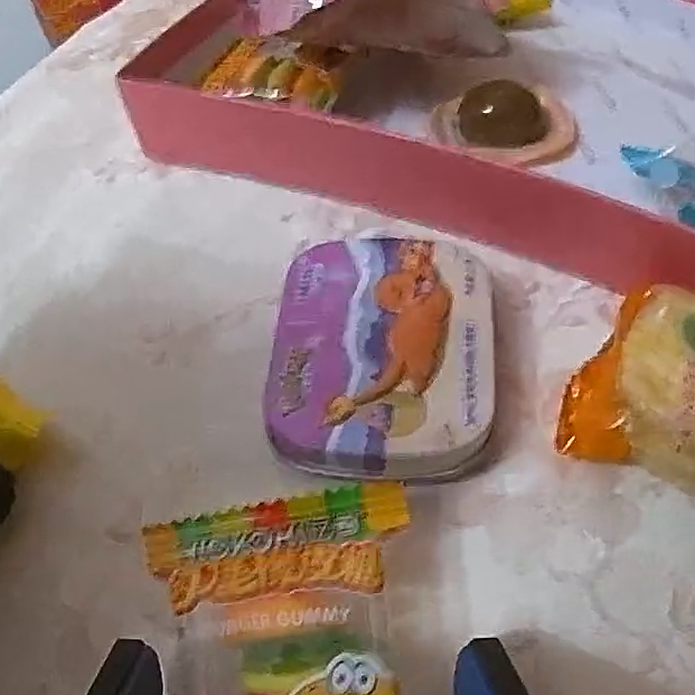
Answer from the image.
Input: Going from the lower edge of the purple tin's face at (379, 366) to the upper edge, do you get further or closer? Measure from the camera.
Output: further
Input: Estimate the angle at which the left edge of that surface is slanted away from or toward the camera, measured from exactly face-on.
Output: 2° away from the camera
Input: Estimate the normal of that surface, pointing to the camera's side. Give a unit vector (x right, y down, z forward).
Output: [-0.08, -0.57, -0.81]
